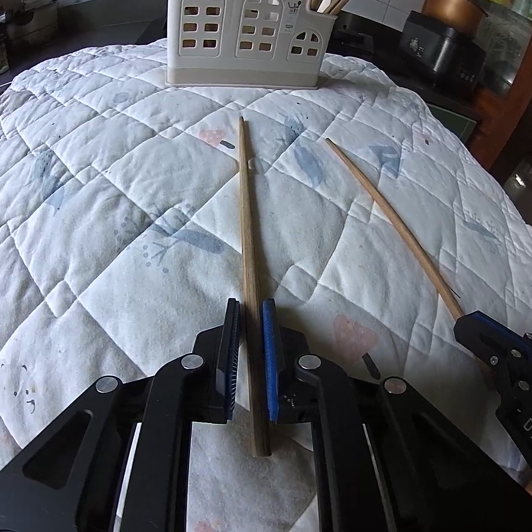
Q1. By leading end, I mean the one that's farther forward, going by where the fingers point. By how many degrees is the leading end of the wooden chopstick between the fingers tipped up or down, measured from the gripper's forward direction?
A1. Up by 37°

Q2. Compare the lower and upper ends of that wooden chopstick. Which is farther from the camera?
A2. Upper

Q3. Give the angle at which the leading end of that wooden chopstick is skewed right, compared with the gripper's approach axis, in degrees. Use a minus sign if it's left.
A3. -4

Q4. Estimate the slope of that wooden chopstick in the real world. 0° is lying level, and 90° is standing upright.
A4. 1°

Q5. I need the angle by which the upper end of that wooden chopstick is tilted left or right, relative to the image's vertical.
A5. Left by 4°

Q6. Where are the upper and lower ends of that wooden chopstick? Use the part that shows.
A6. [240, 117] and [261, 456]

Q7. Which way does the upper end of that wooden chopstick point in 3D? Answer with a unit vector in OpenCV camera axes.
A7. (-0.08, -0.84, 0.53)

